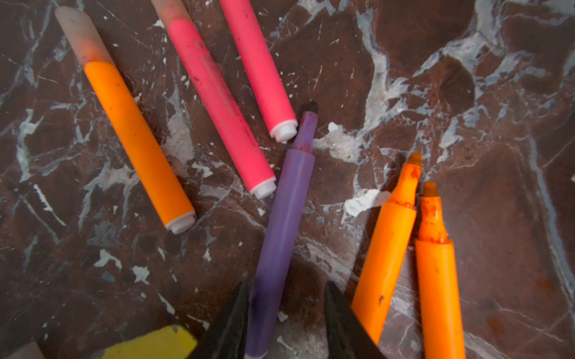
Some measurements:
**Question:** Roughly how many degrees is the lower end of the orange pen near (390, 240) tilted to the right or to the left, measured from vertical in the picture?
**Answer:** To the left by 17 degrees.

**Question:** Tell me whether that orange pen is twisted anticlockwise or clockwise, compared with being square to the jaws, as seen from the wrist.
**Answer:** Clockwise.

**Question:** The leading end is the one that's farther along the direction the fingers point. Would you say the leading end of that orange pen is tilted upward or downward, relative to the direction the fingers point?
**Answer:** Upward.

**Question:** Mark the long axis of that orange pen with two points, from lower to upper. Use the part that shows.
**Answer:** (361, 334) and (416, 152)

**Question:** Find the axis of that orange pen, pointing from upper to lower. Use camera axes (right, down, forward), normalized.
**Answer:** [-0.34, 0.94, -0.06]

